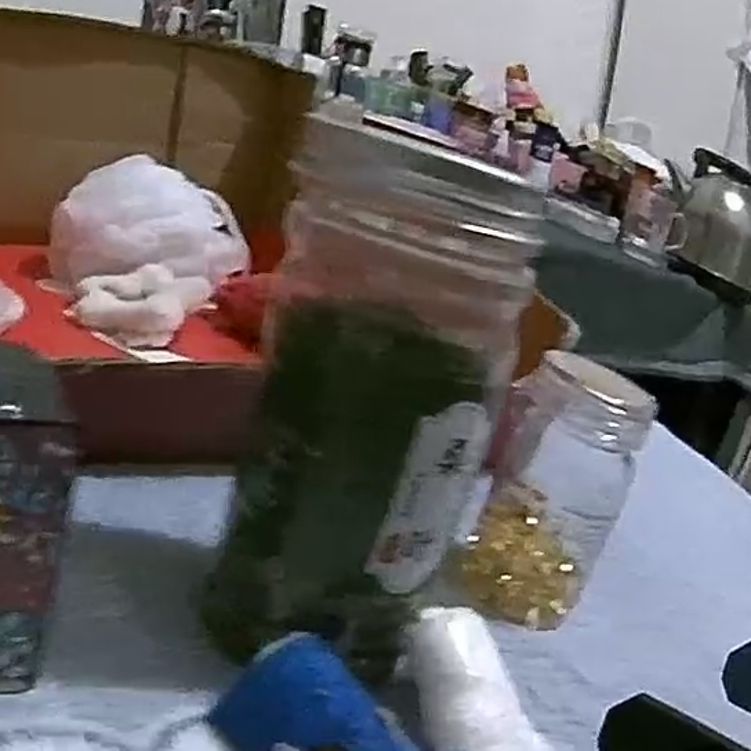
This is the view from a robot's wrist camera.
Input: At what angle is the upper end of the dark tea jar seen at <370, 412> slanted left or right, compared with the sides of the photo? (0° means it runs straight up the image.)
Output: 14° right
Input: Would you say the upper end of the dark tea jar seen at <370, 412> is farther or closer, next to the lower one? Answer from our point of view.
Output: closer
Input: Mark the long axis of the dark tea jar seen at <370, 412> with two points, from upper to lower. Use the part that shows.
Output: <424, 140> and <287, 678>
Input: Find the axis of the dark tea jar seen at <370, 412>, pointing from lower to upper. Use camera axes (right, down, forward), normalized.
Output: (0.25, -0.94, -0.24)
